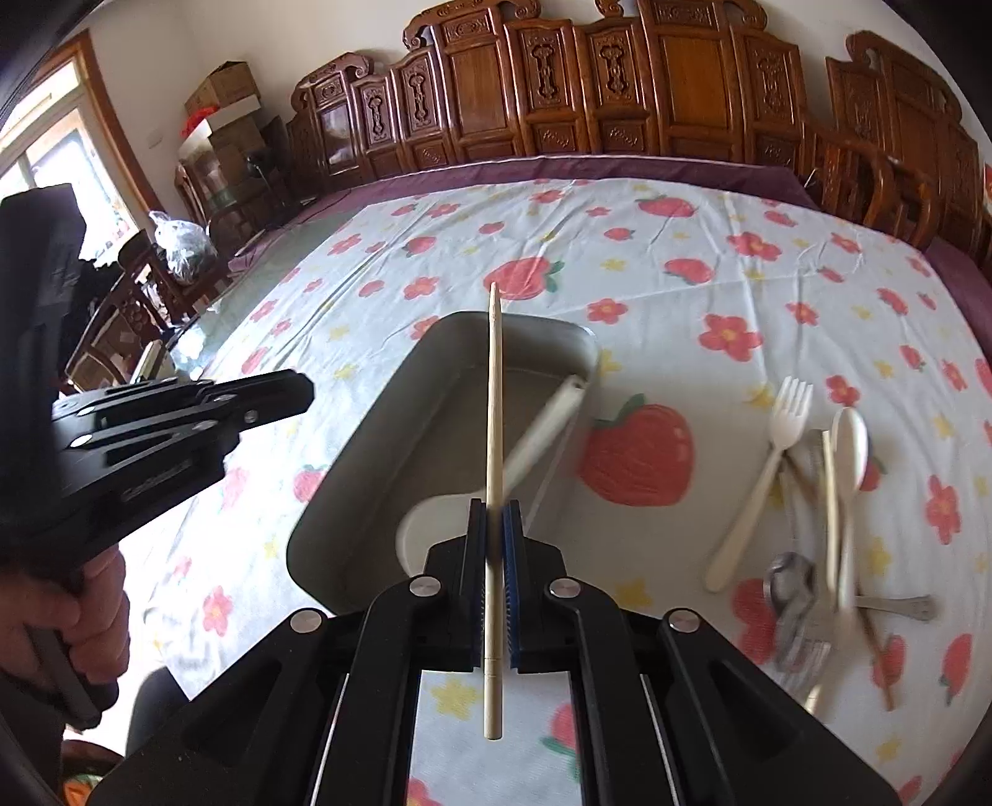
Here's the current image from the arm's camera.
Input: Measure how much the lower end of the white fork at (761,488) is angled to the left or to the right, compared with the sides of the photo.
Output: 24 degrees to the left
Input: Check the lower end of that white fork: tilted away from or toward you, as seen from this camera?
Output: toward me
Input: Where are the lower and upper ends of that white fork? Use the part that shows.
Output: (708,589) and (800,380)
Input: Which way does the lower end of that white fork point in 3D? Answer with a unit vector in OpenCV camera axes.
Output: (-0.67, 0.67, -0.33)
